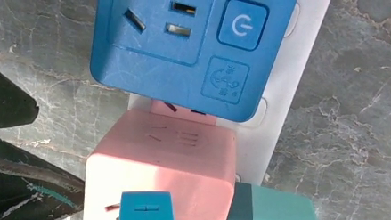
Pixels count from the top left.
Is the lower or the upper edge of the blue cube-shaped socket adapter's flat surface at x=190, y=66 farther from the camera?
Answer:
lower
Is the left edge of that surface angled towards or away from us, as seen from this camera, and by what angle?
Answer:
away by 7 degrees
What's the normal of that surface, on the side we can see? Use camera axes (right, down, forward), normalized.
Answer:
(-0.10, 0.26, -0.96)
